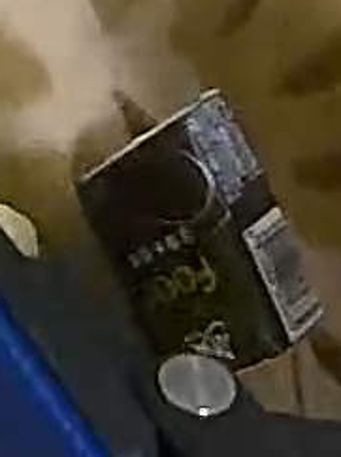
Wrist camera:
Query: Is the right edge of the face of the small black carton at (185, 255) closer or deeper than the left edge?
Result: Closer
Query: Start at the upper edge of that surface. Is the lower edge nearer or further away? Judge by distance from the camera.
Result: Further away
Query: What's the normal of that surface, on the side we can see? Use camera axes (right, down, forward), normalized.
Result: x=-0.55, y=0.34, z=-0.77
